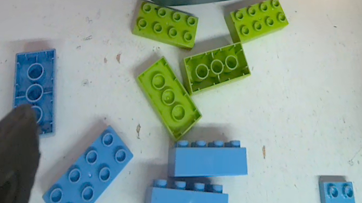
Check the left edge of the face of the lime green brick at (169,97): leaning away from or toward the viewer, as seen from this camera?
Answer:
Toward.
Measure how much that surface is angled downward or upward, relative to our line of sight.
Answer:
7° up.
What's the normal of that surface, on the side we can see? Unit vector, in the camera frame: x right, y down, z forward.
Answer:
x=0.18, y=-0.12, z=-0.98
